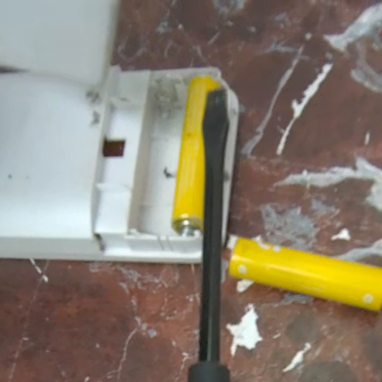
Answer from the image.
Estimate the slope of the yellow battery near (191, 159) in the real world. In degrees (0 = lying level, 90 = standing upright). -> 0 degrees.
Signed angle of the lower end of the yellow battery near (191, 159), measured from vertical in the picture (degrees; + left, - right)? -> 4
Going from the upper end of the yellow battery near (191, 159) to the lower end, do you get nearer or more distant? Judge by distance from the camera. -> Nearer.
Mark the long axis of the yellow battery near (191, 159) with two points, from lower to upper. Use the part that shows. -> (186, 234) and (197, 75)
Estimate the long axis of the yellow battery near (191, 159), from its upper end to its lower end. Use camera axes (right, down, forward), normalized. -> (-0.07, 0.81, -0.58)
